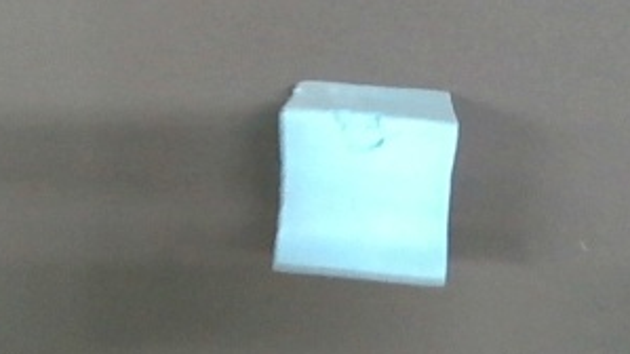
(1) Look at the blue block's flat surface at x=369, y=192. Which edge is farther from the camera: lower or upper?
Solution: Lower
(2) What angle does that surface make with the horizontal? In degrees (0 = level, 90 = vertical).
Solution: 6°
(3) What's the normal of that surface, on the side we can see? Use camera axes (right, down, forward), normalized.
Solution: x=-0.08, y=0.18, z=-0.98
